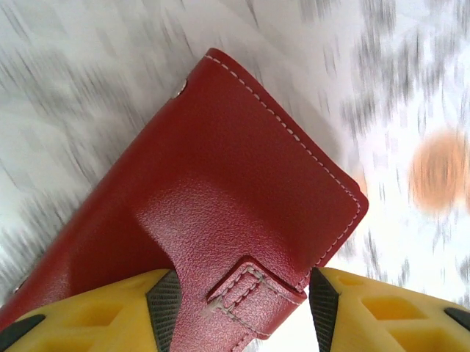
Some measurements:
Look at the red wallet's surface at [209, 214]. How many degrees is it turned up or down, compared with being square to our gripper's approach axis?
Up by 15°.
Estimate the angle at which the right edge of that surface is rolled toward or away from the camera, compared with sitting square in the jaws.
Away by 13°.
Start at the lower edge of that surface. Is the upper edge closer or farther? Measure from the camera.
Closer.
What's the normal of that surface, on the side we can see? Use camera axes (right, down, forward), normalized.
[0.21, 0.17, -0.96]
